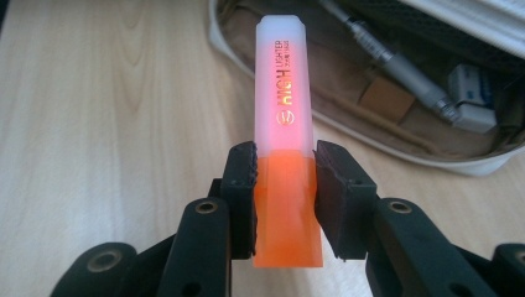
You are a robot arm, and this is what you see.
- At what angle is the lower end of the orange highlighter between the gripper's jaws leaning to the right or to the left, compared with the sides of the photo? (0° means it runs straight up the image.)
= 3 degrees to the right
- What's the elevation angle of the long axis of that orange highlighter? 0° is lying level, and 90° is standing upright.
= 1 degree
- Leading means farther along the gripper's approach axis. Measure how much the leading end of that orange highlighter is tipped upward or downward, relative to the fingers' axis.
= 44 degrees upward
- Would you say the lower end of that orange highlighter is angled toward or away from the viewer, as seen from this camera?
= toward the viewer
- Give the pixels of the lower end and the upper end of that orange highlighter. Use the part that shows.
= [290, 266] and [278, 14]
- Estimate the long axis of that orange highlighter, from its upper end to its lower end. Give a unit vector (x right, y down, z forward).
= x=0.00, y=0.89, z=-0.46
